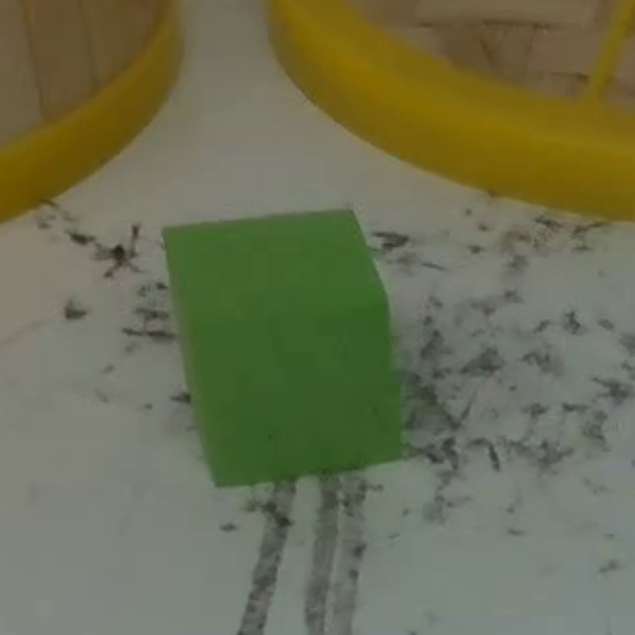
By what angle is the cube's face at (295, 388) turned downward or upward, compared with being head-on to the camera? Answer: downward by 33°
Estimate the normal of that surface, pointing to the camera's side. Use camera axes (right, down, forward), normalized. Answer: [0.12, 0.51, -0.85]
